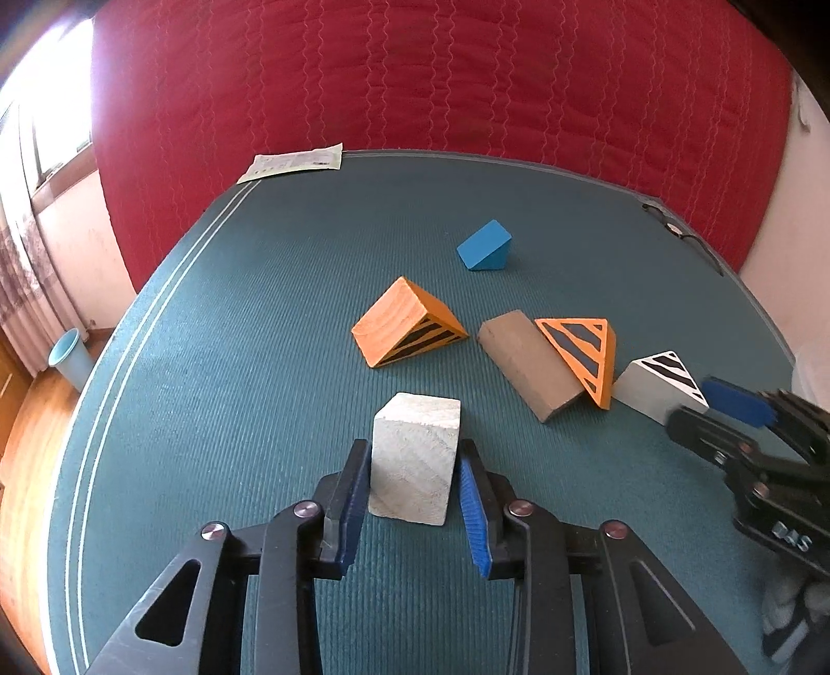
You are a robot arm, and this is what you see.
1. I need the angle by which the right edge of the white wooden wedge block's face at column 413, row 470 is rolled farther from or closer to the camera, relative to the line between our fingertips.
7 deg closer.
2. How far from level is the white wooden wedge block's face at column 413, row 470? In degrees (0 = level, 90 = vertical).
46 deg.
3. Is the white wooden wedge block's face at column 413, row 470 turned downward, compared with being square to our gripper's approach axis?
Nope.
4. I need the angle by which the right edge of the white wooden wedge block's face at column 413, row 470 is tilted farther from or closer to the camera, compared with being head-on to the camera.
8 deg closer.
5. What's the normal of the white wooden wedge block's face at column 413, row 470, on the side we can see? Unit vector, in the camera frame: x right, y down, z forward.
(-0.11, 0.04, -0.99)
